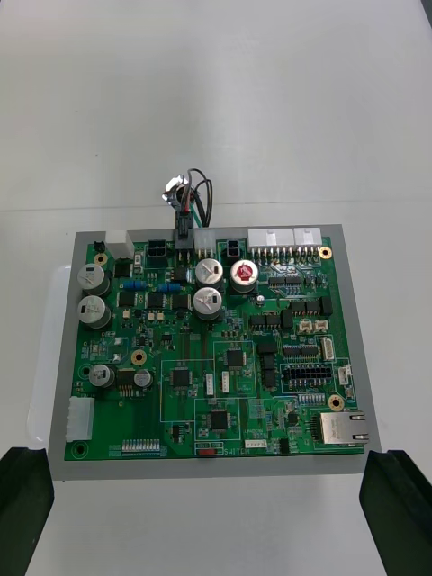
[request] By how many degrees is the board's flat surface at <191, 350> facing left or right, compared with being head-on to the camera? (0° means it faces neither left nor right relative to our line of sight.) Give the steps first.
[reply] Normal (right, down, forward): (-0.01, -0.36, -0.93)
Result: 5° left
